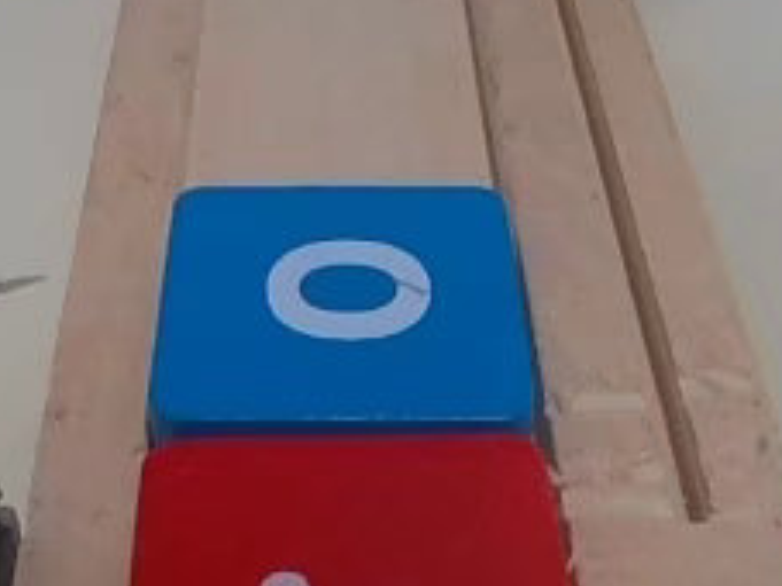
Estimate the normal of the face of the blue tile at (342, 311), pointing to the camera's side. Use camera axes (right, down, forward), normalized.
[-0.01, -0.78, -0.62]
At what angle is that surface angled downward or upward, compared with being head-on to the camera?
51° upward.
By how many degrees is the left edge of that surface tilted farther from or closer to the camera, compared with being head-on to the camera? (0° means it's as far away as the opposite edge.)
3° farther from the camera.
